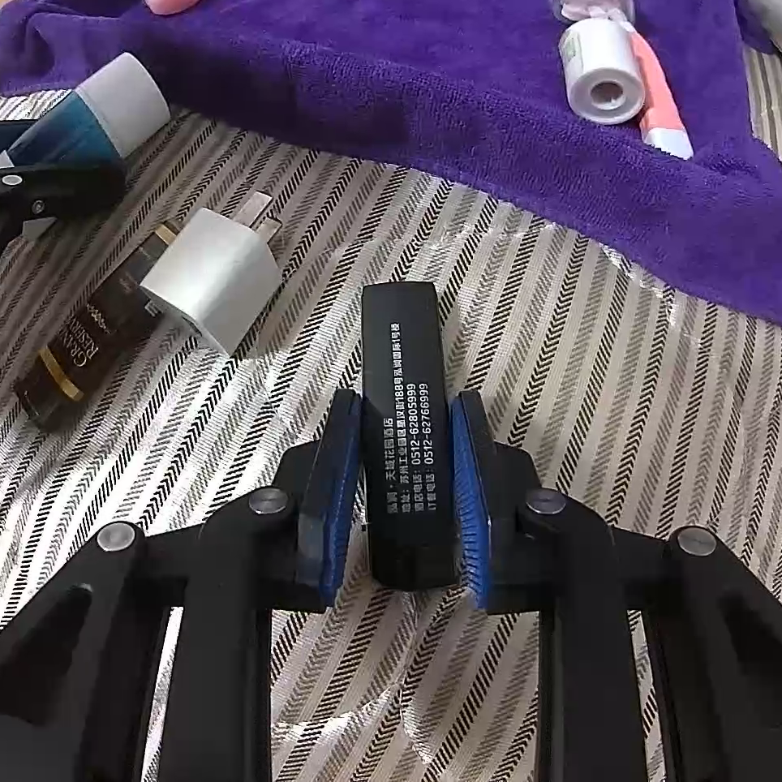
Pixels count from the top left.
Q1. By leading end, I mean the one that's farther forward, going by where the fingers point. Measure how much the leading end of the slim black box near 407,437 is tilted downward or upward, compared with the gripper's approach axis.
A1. up by 47 degrees

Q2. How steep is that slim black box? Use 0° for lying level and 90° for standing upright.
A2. 0 degrees

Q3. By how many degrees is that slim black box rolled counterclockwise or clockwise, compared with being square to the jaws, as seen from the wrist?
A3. CCW by 5 degrees

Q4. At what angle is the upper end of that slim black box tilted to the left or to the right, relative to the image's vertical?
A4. left by 3 degrees

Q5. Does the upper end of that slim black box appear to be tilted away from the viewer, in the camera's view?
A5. yes

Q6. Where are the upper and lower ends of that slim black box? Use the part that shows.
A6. 398,282 and 416,590

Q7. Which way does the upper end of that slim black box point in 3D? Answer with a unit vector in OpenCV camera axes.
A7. [-0.05, -0.96, 0.27]

